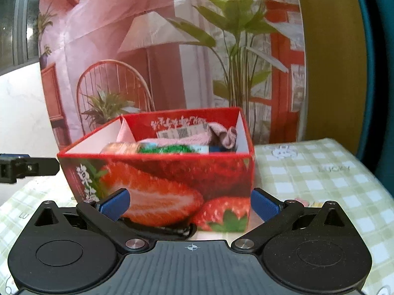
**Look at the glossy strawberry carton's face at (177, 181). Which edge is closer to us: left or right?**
Right

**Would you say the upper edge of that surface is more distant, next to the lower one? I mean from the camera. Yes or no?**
No

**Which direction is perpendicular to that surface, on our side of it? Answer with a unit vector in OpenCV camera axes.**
x=-0.17, y=0.42, z=-0.89

